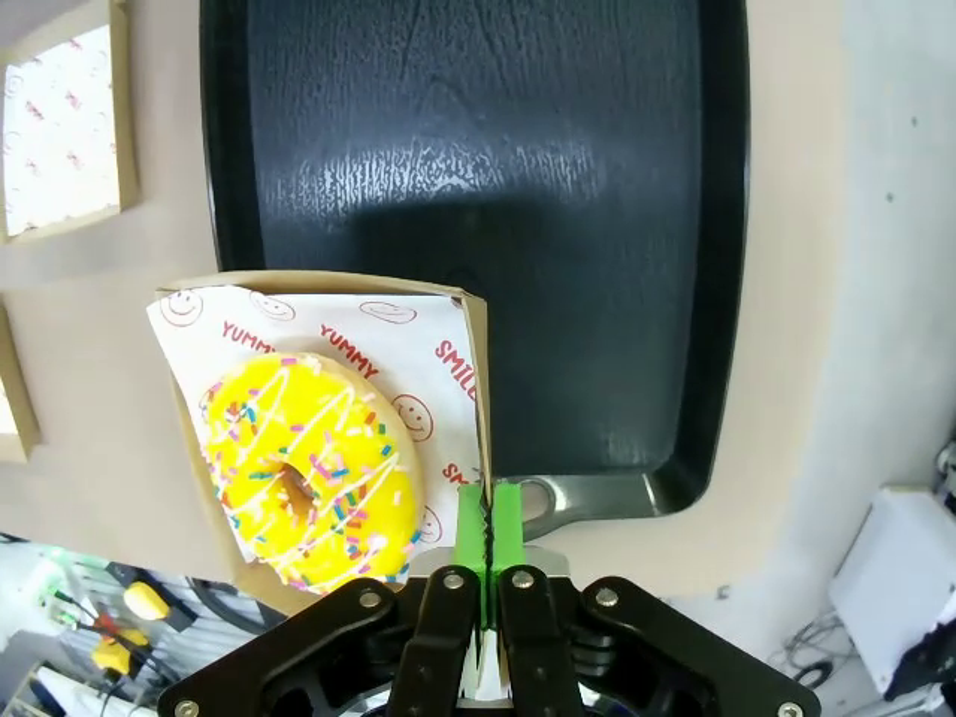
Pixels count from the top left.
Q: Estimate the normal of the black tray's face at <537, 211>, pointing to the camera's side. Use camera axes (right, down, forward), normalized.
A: (-0.04, 0.37, -0.93)
